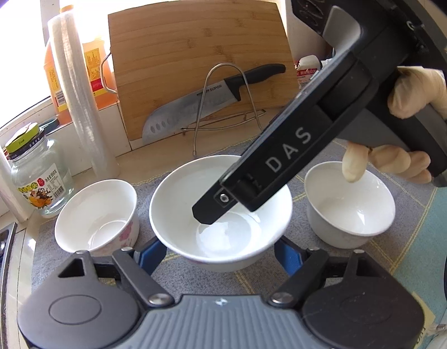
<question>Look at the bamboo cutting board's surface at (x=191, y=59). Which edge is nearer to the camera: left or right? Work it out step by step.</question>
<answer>Normal (right, down, forward): [0.34, 0.19, -0.92]
Result: the left edge</answer>
